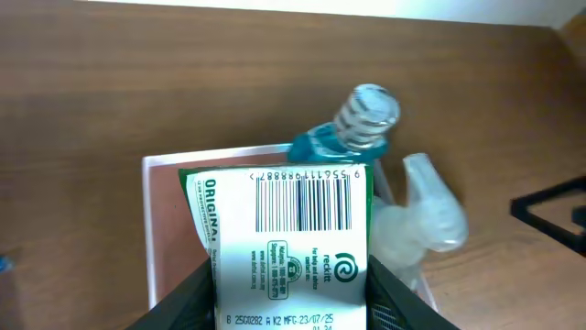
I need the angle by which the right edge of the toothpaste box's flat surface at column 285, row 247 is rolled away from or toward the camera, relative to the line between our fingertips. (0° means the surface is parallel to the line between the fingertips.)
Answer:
0°
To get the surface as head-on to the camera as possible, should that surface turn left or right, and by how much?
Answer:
Turn it right by 2°
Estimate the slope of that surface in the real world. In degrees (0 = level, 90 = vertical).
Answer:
27°
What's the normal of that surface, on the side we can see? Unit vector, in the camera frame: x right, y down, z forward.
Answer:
[0.00, -0.07, -1.00]
